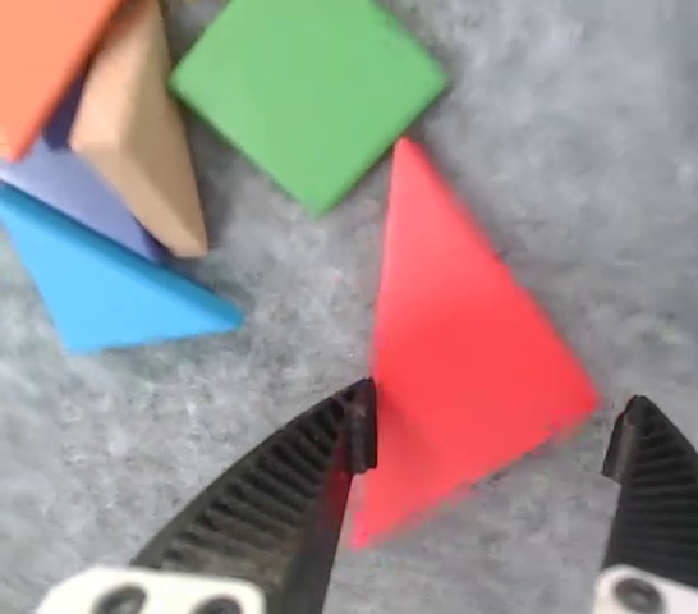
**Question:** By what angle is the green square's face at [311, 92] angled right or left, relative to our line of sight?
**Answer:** left by 6°

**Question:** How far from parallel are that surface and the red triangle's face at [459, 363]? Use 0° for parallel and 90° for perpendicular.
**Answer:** 1°

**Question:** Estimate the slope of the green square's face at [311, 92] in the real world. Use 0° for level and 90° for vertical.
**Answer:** 1°

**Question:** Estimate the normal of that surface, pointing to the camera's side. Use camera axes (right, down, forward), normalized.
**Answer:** (-0.05, 0.38, -0.92)

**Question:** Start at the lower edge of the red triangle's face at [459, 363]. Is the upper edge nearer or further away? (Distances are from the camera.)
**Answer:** nearer

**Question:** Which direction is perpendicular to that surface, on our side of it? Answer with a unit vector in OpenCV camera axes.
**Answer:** (-0.06, 0.37, -0.93)

